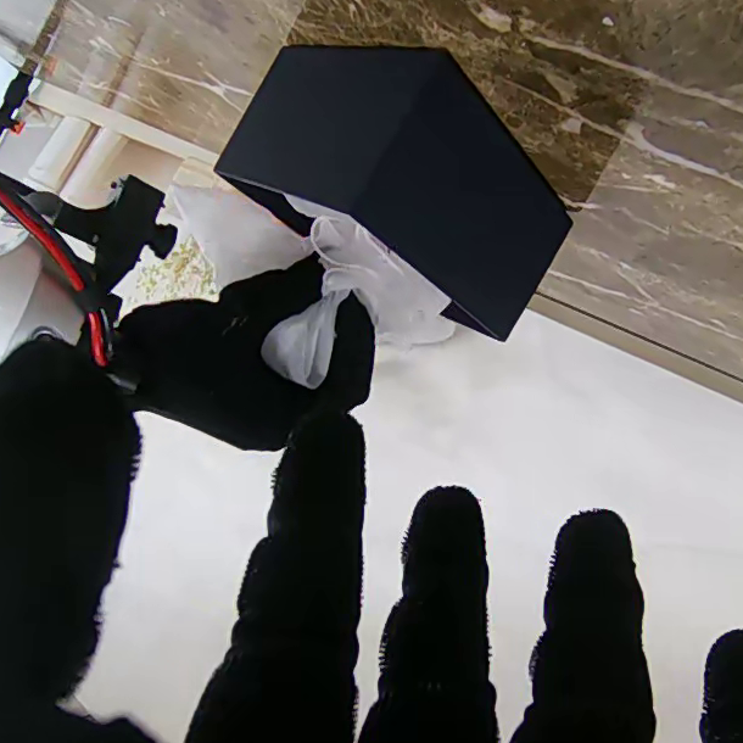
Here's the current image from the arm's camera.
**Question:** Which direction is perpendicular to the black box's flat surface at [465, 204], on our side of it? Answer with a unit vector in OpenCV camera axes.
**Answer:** [0.63, 0.30, -0.72]

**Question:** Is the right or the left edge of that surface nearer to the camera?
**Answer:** Left.

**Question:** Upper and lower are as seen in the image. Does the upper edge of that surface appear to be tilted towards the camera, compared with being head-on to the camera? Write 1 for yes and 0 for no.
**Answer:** 1

